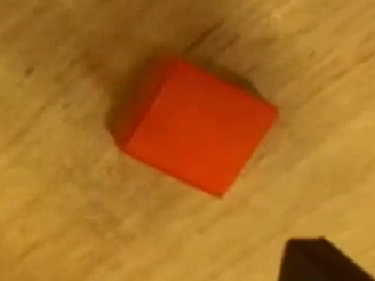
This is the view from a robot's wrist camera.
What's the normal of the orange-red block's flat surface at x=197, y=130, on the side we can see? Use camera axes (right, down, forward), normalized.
x=0.25, y=0.31, z=-0.92
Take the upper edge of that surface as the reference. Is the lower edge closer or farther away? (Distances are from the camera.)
farther away
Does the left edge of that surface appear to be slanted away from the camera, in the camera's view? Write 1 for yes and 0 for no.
0
